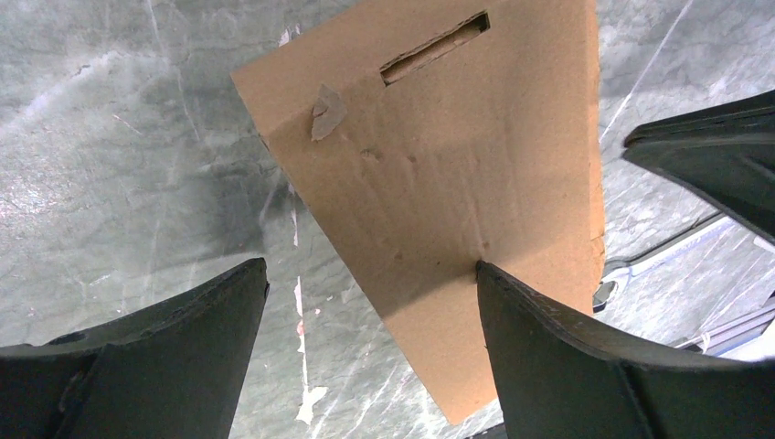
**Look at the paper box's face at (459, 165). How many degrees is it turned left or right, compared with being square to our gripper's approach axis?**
right by 26 degrees

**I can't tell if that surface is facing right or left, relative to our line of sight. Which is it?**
right

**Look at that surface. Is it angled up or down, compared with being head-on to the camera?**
down

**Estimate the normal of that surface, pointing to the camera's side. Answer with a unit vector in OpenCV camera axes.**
x=0.41, y=0.51, z=-0.75

